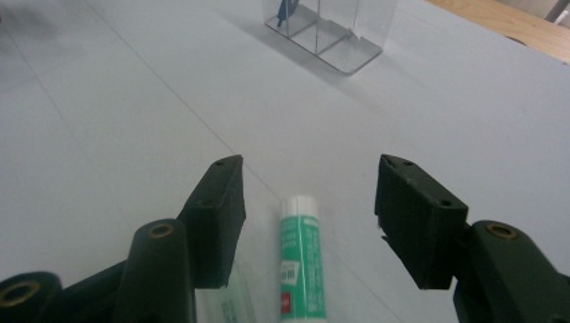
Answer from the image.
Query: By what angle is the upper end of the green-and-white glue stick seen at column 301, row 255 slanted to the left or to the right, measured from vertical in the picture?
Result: 3 degrees left
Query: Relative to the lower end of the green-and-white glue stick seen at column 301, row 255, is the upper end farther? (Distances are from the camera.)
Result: yes
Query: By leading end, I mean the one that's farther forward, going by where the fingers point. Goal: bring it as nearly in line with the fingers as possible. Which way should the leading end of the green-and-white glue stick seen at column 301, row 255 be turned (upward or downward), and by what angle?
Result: turn it 40 degrees down
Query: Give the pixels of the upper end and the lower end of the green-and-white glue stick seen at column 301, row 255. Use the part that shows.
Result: column 298, row 195 and column 305, row 322
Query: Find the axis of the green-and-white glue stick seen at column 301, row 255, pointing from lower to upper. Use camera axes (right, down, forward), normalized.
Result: x=-0.03, y=-0.85, z=0.53
